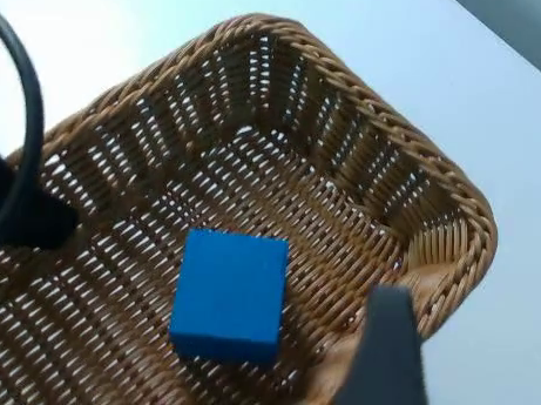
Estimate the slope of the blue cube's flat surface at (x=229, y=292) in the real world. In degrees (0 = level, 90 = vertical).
2°.

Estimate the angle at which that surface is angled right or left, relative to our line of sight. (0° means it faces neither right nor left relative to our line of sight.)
Right by 2°.

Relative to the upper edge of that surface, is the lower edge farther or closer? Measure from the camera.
Closer.

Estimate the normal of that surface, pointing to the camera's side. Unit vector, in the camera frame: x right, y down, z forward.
(0.08, -0.45, -0.89)

